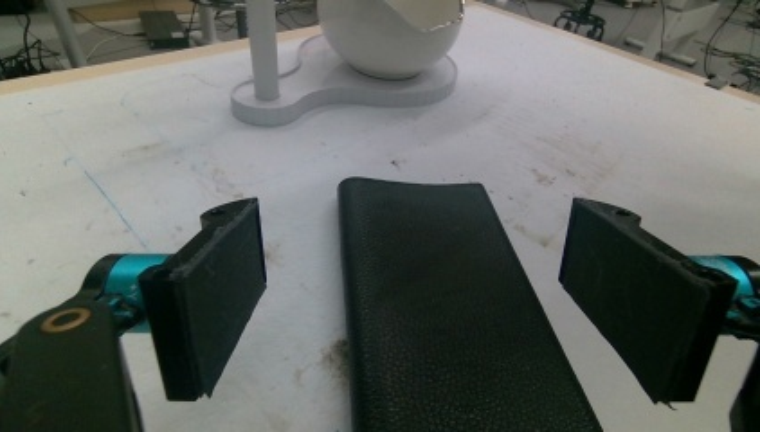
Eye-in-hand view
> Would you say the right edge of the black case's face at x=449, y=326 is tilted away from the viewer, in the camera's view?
Yes.
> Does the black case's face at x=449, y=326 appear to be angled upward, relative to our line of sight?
Yes.
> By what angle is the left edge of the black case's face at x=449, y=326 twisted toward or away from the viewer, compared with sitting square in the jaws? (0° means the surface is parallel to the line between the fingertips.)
Toward by 7°.
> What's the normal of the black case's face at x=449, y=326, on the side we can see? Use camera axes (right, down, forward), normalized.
[0.13, -0.74, -0.66]
